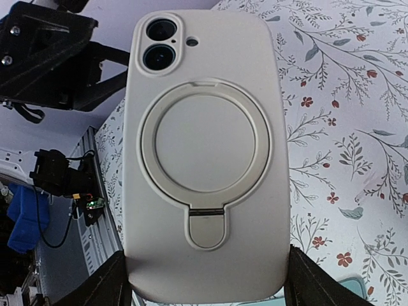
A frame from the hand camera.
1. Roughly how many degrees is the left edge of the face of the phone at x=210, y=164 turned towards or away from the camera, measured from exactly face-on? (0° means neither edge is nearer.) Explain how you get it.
Normal (right, down, forward): x=0.01, y=-0.14, z=-0.99
Result: 2 degrees towards
